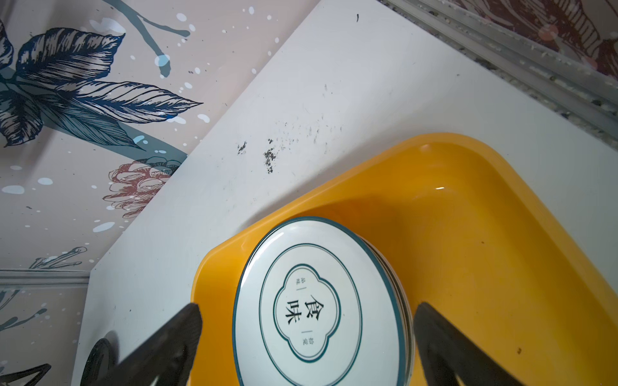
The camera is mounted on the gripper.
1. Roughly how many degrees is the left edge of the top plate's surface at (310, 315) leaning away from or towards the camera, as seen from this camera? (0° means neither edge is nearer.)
33 degrees away
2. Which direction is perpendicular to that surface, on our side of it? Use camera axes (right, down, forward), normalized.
[-0.55, -0.27, -0.79]
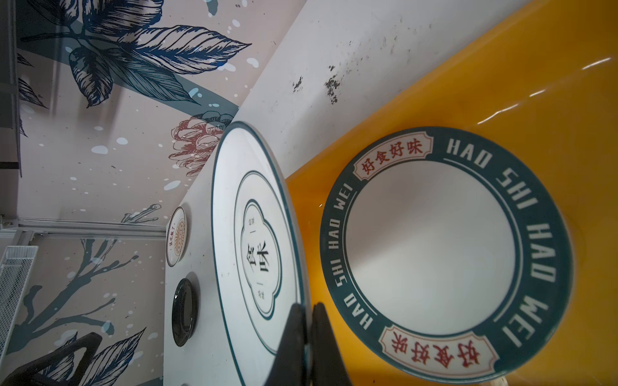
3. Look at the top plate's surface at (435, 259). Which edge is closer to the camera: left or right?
right
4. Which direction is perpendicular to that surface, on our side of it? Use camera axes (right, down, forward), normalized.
[-0.70, -0.19, -0.69]
